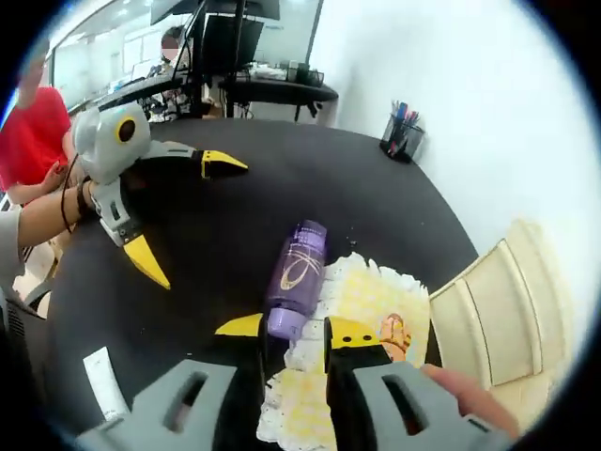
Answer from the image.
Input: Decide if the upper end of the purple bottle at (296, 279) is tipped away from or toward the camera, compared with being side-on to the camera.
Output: away
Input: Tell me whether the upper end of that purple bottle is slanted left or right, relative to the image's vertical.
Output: right
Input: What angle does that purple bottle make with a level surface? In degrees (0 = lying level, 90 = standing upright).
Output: 3 degrees
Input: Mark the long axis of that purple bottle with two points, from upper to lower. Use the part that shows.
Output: (311, 221) and (280, 338)
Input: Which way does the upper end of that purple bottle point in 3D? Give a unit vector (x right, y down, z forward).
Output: (0.22, -0.74, 0.63)
